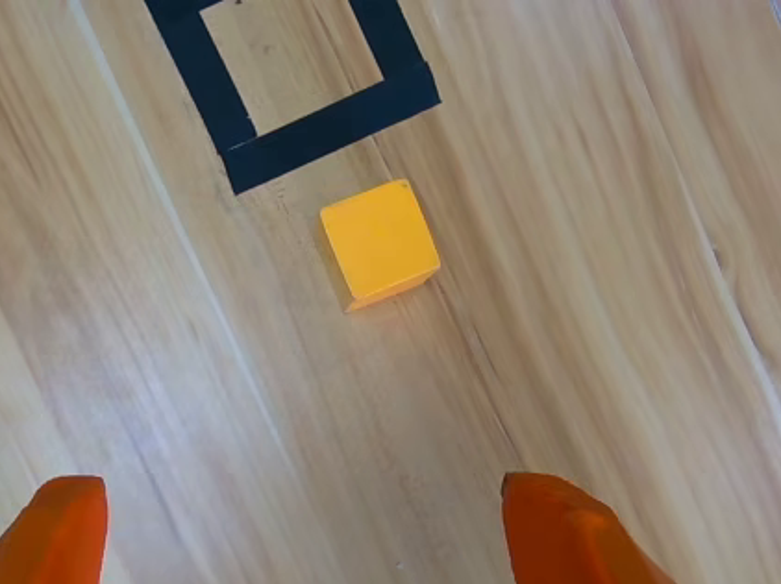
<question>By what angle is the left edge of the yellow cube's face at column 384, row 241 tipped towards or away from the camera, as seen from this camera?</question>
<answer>towards the camera by 10 degrees</answer>
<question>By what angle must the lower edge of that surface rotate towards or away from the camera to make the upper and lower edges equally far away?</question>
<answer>turn it away from the camera by 13 degrees</answer>
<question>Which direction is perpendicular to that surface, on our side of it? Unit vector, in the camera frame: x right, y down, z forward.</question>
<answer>(0.18, -0.15, -0.97)</answer>
